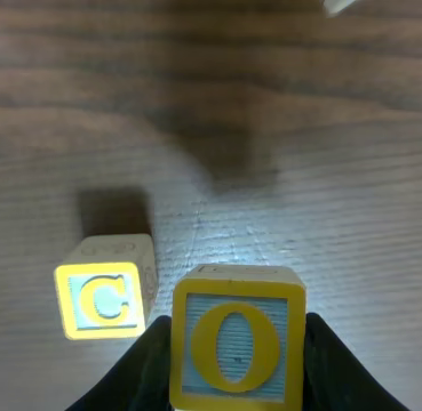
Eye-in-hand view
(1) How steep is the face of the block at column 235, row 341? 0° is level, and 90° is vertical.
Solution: 19°
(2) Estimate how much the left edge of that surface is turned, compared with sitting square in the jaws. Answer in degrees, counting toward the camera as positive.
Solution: -4
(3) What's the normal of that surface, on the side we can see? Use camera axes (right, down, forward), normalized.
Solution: [-0.12, -0.06, -0.99]
